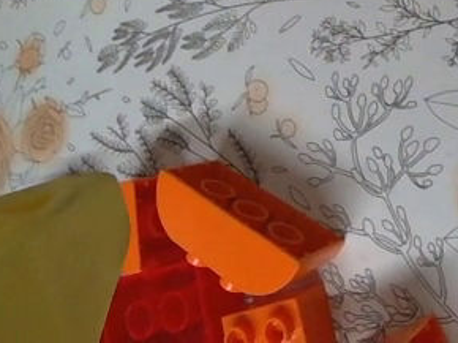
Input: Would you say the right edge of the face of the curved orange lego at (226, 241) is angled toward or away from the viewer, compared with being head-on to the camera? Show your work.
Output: Normal (right, down, forward): [-0.60, 0.11, -0.79]
Result: toward
